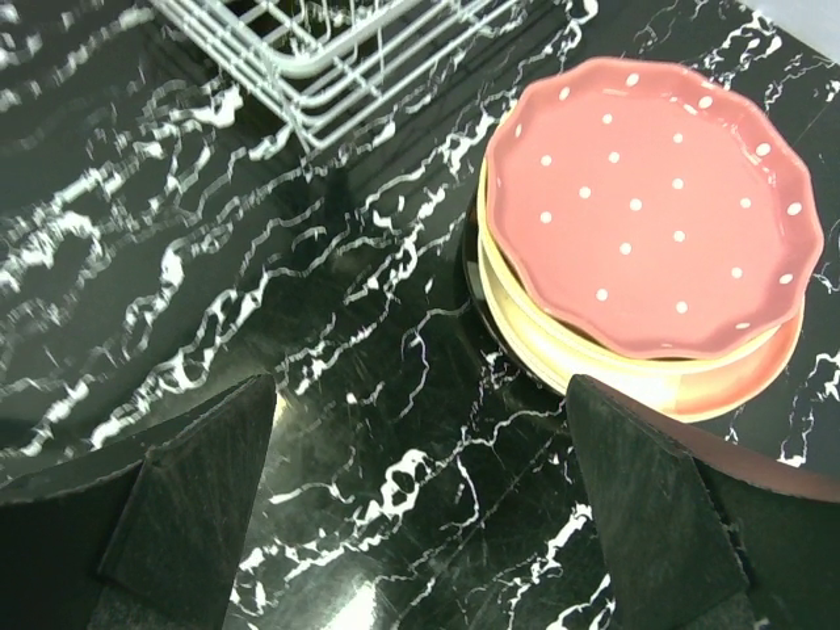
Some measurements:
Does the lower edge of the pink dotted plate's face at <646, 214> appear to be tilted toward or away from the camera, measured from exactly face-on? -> toward
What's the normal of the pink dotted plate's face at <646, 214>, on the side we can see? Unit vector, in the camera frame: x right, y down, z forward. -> x=0.03, y=-0.31, z=-0.95
